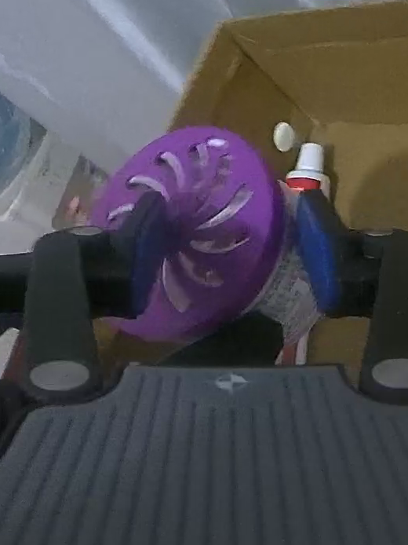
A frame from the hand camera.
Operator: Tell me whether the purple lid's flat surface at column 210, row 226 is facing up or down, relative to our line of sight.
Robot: Up
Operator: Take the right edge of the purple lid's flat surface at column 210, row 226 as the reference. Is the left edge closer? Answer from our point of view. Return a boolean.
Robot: False
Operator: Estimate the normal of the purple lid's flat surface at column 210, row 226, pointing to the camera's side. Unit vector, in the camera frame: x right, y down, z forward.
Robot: [-0.53, -0.23, -0.81]
